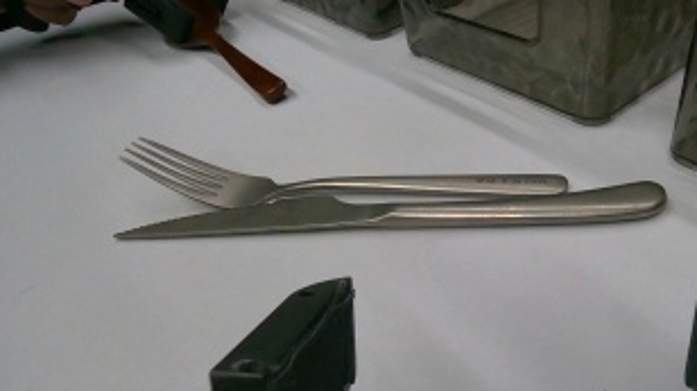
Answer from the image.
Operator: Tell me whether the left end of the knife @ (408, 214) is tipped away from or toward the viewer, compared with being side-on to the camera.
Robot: away from the viewer
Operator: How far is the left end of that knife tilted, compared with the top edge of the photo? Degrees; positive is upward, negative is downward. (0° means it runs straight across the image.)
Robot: -2
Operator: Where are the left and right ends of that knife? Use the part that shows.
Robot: (115, 225) and (666, 205)
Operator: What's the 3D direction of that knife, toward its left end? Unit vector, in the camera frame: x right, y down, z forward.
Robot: (-0.93, 0.06, 0.37)
